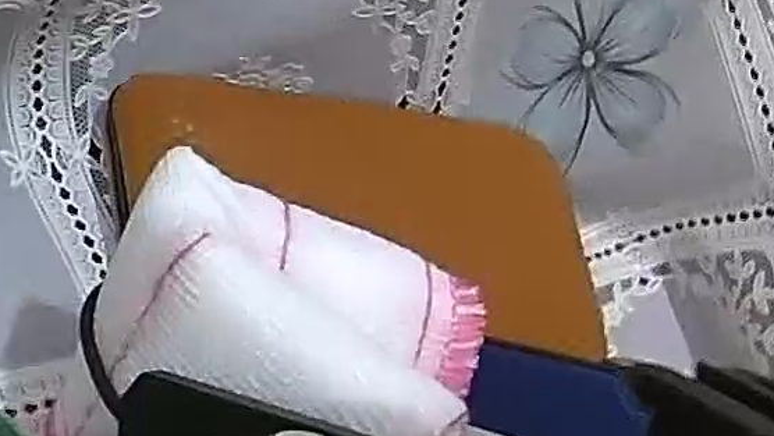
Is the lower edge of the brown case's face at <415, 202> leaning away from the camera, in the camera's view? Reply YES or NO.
NO
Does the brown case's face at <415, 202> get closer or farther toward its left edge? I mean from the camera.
Closer.
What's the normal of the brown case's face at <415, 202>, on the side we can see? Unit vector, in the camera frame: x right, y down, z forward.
x=0.51, y=-0.45, z=-0.73
